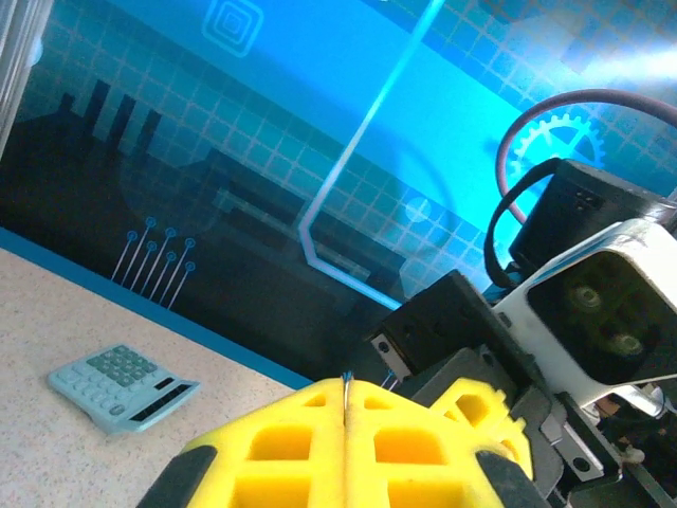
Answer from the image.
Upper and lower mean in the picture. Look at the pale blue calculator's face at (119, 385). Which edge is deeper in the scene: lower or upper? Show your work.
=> Normal (right, down, forward): (0.39, -0.89, -0.25)
Result: The upper edge.
